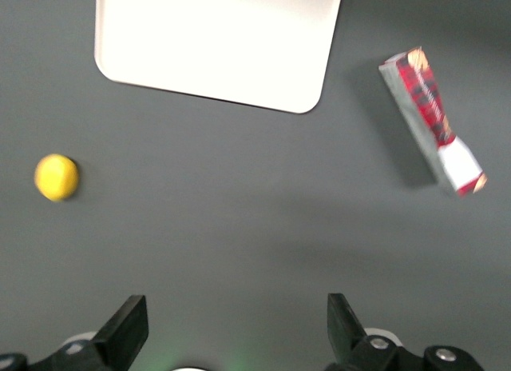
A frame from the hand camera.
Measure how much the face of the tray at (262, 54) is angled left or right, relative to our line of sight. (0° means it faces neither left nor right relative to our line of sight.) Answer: left by 3 degrees
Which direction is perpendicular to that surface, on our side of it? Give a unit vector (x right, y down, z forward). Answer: (-0.07, 0.20, -0.98)
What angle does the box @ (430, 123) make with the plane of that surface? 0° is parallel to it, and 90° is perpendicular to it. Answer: 4 degrees
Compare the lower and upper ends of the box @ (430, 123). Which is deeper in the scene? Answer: the lower end
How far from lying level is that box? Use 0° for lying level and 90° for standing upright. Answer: 3 degrees
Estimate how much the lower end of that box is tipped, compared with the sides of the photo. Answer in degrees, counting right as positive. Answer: 27
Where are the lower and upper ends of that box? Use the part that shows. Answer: (466, 194) and (395, 54)
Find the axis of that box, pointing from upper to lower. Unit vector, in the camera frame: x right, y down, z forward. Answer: (0.56, 0.80, 0.20)
